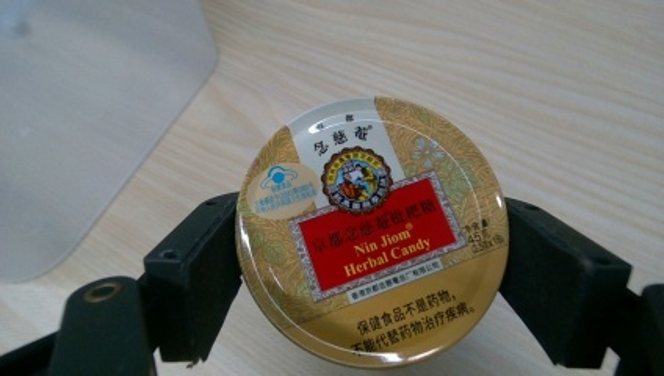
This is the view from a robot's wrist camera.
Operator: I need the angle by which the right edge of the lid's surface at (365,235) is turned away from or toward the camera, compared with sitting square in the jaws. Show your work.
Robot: Normal (right, down, forward): (0.01, -0.23, -0.97)
Line between the fingertips: (1.00, 0.01, 0.01)
Result: 0°
